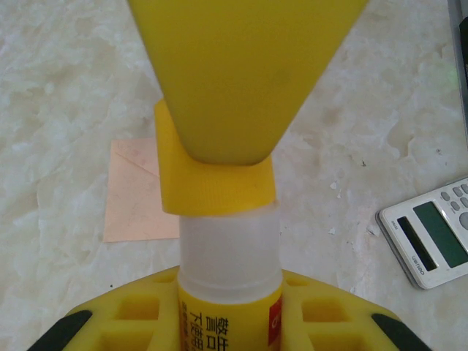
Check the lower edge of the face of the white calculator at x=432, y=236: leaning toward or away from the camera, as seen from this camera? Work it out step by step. Normal (right, down, forward): [-0.02, -0.38, -0.92]
Result: Toward the camera.
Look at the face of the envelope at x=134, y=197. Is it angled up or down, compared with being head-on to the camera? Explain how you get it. Normal (right, down, forward): [-0.01, -0.37, -0.93]
Result: Up.
